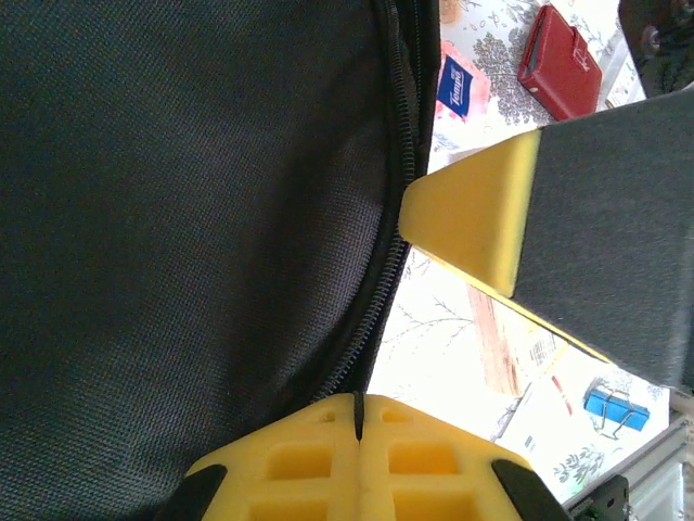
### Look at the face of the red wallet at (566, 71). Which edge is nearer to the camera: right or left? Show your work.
Normal (right, down, forward): (0.55, 0.04, -0.83)
Result: Left

